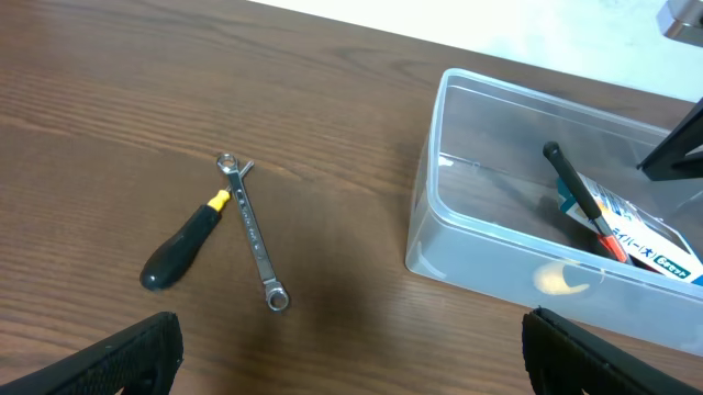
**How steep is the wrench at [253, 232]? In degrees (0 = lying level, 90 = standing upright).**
2°

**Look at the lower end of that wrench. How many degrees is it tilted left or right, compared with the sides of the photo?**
right by 19°

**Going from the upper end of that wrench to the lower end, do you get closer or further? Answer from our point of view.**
closer

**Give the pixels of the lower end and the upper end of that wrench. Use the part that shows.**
[280, 311] and [226, 153]

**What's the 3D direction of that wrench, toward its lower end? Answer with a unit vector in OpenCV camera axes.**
x=0.41, y=0.77, z=-0.48

